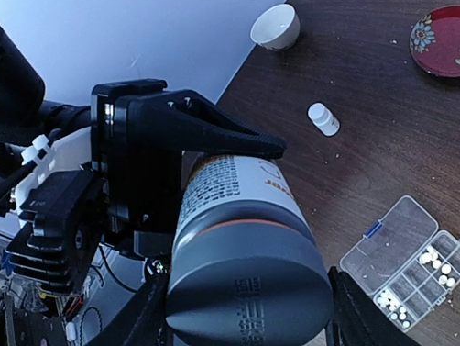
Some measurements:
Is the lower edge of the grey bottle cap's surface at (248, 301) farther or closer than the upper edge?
farther
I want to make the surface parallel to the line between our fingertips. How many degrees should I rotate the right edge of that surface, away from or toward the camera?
turn it toward the camera by 4 degrees
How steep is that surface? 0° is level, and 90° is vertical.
52 degrees
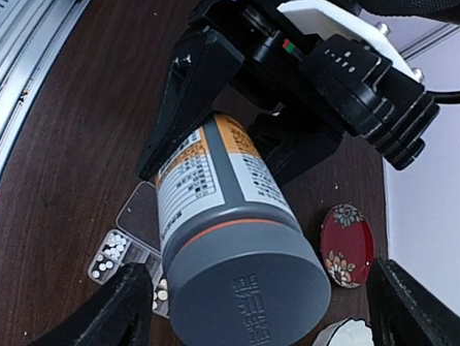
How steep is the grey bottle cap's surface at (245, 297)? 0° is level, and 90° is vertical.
45 degrees
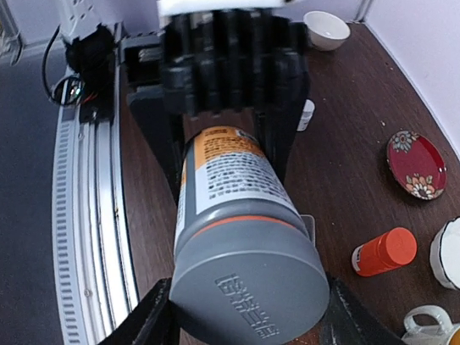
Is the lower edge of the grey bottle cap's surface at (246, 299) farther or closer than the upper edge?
farther
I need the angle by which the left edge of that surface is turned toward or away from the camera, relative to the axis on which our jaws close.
toward the camera by 4 degrees
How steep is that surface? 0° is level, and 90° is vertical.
46 degrees
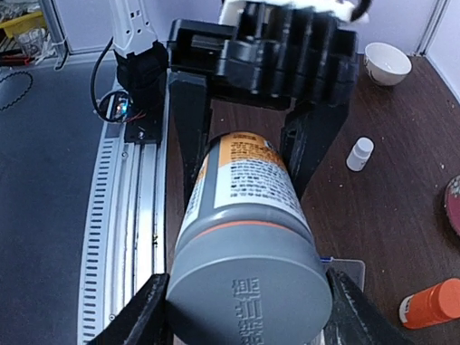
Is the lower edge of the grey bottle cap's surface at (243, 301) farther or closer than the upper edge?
farther
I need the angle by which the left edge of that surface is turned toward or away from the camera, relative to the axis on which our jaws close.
toward the camera by 5 degrees
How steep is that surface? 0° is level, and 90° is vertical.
46 degrees
